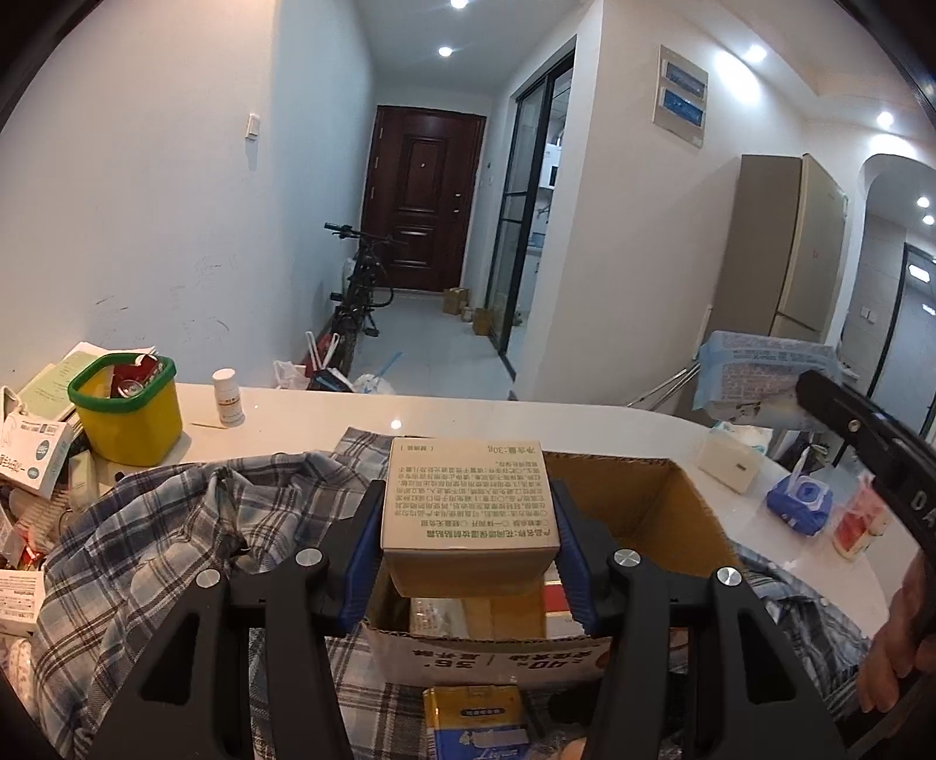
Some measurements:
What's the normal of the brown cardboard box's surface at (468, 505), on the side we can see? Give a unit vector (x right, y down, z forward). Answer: [0.05, -0.77, -0.64]
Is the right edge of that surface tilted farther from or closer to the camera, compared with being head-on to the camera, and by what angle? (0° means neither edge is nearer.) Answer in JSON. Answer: {"direction": "farther", "degrees": 3}
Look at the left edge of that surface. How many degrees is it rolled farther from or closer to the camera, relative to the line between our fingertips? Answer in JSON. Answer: {"direction": "closer", "degrees": 2}
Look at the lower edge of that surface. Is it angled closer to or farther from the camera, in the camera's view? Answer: Closer.
